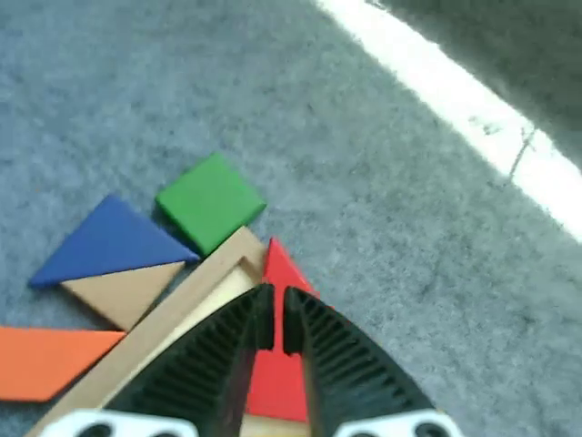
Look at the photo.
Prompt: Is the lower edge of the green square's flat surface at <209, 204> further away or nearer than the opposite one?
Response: nearer

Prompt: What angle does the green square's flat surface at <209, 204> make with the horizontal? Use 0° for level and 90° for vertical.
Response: 1°

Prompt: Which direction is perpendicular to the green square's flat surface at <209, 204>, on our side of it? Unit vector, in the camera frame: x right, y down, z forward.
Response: (0.12, -0.29, -0.95)

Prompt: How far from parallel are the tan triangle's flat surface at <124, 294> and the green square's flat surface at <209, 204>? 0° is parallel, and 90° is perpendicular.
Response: 1°

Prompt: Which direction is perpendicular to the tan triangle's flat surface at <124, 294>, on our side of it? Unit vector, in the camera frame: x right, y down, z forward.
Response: (0.12, -0.30, -0.95)

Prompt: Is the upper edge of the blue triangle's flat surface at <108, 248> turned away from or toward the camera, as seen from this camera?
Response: away

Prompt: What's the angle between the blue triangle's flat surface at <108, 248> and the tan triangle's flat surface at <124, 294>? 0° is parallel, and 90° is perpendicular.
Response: 1°

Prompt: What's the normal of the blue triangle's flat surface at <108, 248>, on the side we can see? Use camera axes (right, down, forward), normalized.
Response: (0.13, -0.31, -0.94)

